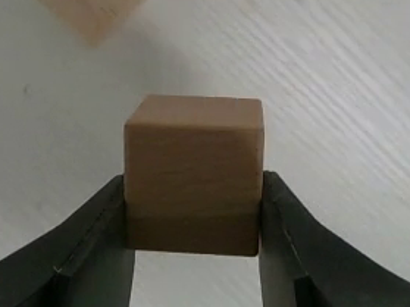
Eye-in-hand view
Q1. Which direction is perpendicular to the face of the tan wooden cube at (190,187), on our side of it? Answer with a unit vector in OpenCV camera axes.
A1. x=-0.01, y=0.25, z=-0.97

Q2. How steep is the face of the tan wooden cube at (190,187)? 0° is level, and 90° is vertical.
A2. 2°.

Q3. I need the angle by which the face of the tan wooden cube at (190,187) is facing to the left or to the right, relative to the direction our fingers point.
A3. 1° to the right.

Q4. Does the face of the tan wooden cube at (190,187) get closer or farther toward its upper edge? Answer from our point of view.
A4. Closer.

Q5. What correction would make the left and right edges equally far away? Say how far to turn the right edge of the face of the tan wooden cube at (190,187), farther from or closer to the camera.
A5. Turn it 2° farther from the camera.

